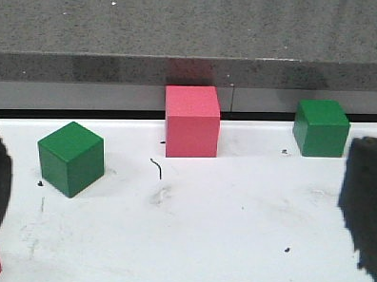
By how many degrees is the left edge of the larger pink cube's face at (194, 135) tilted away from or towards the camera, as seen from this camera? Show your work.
Normal (right, down, forward): (0.04, 0.66, -0.75)
Result: towards the camera by 4°
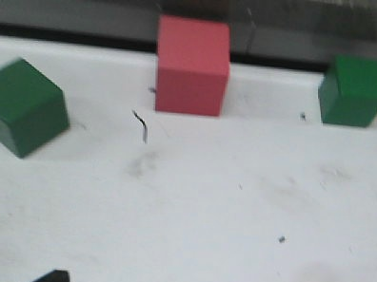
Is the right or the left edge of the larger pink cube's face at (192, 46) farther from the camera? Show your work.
Normal (right, down, forward): (0.10, -0.58, -0.81)
Result: the right edge
